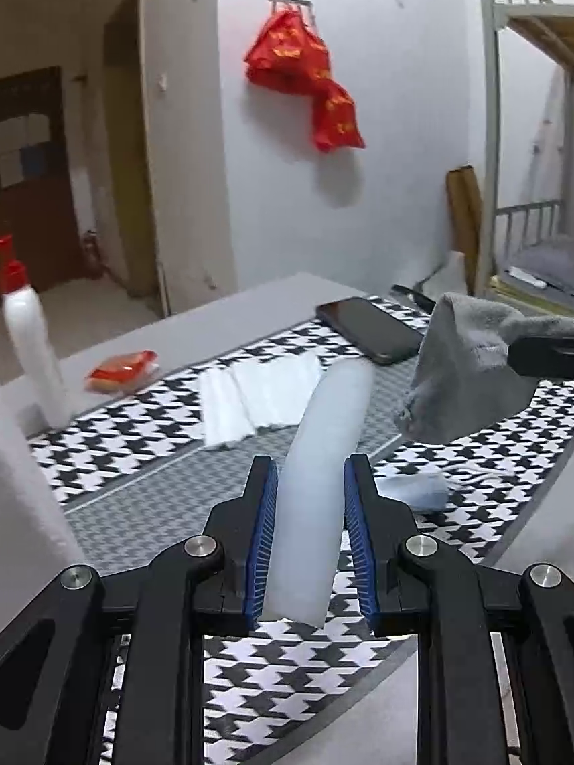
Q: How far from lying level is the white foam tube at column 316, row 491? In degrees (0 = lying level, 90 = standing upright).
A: 14 degrees
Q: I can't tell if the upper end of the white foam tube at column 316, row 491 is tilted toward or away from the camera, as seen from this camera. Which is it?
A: Away
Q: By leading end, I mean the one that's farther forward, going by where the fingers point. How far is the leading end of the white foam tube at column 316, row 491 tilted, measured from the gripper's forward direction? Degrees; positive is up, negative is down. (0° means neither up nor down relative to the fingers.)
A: 30
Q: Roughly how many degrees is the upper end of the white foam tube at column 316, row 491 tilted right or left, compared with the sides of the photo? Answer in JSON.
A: {"direction": "right", "degrees": 11}
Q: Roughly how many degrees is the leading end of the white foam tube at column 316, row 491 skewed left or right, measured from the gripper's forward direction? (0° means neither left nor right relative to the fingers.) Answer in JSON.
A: {"direction": "right", "degrees": 12}
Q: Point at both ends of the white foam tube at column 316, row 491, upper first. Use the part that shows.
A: column 342, row 355 and column 288, row 625
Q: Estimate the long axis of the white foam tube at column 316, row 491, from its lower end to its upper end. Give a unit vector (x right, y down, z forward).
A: x=0.22, y=-0.74, z=0.64
